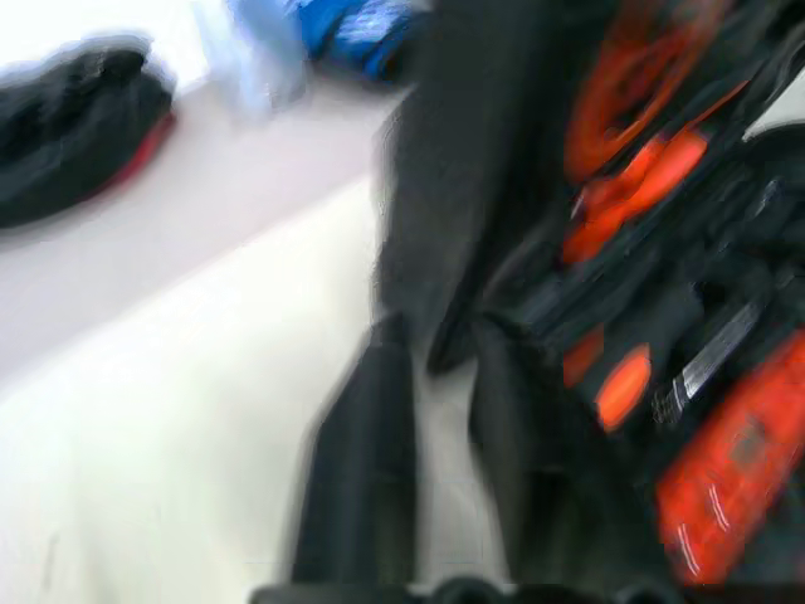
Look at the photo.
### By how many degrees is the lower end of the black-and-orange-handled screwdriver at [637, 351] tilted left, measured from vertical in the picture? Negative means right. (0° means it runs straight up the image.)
36

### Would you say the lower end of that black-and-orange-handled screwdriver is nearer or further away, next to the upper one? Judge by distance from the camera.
nearer

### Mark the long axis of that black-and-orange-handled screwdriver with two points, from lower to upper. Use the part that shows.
[589, 417] and [687, 281]

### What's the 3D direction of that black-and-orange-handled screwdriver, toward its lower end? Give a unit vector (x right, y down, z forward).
(-0.67, 0.58, -0.47)

